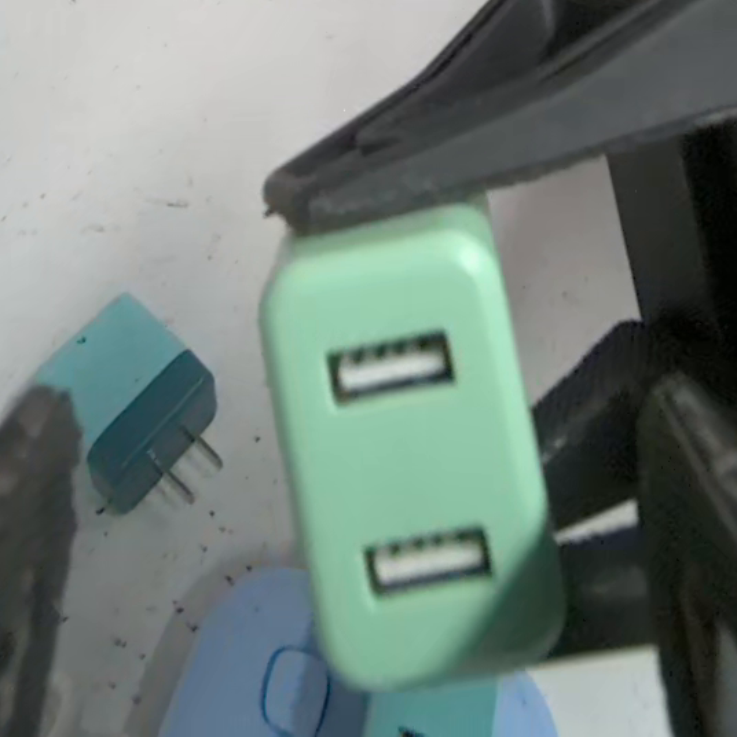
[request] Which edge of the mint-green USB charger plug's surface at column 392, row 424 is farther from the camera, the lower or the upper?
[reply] the lower edge
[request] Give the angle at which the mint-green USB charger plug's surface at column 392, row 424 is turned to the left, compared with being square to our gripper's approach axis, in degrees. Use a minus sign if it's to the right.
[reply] 6
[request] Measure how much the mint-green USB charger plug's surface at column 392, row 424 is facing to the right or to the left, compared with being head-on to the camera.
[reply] to the left by 2°
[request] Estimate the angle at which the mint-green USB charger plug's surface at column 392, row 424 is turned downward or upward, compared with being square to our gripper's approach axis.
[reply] upward by 30°
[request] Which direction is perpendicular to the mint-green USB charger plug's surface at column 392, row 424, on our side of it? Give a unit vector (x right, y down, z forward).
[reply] [-0.06, 0.38, -0.92]
